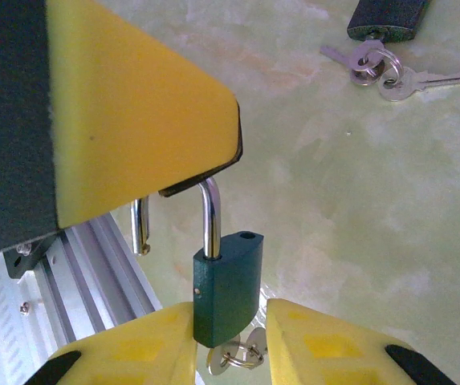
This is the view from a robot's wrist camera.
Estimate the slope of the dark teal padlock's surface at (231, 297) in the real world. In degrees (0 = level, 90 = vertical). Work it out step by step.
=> Normal (right, down, forward): (0.69, 0.17, -0.71)
Up: (-0.51, -0.22, -0.83)
Result: 78°.
